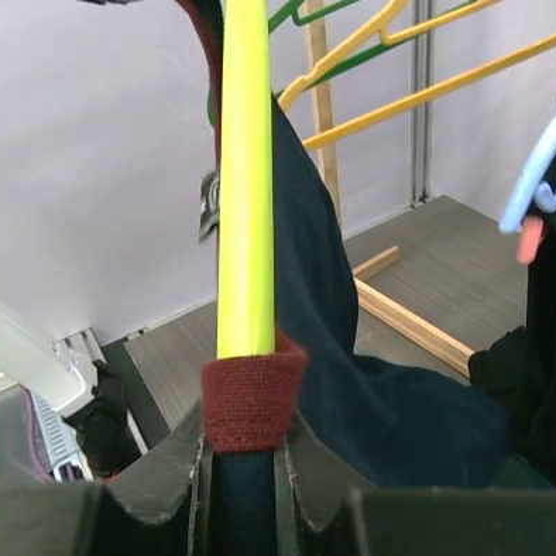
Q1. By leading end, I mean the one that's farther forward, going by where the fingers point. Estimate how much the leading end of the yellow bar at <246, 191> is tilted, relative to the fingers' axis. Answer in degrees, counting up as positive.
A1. 20

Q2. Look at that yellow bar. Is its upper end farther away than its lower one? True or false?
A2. true

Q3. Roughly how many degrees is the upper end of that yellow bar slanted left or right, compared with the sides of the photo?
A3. 0 degrees

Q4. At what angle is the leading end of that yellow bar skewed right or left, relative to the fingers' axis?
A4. 1 degree left

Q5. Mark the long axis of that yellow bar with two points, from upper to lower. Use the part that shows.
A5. <246, 0> and <246, 357>

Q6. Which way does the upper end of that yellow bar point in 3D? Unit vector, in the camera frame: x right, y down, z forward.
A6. x=-0.02, y=-0.90, z=0.44

